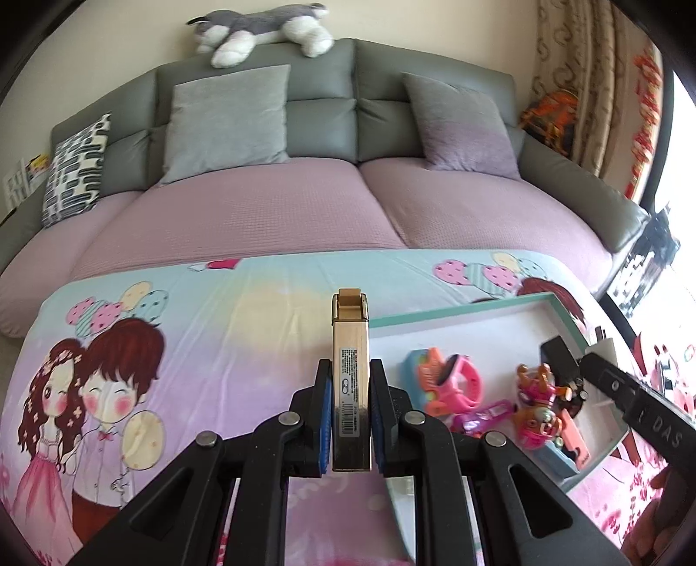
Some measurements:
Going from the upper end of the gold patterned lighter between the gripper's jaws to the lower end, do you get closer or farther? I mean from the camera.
closer

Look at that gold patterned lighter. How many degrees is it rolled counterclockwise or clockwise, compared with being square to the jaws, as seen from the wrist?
counterclockwise by 1 degree

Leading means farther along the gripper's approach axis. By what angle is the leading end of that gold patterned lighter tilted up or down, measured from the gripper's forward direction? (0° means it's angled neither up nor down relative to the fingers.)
up by 47 degrees

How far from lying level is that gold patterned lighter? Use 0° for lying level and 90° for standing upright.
15 degrees

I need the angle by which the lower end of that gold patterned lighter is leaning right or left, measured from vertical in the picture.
right by 1 degree

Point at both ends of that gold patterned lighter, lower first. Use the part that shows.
column 353, row 471 and column 349, row 288

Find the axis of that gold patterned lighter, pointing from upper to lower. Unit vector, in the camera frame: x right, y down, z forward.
[0.02, 0.85, -0.52]

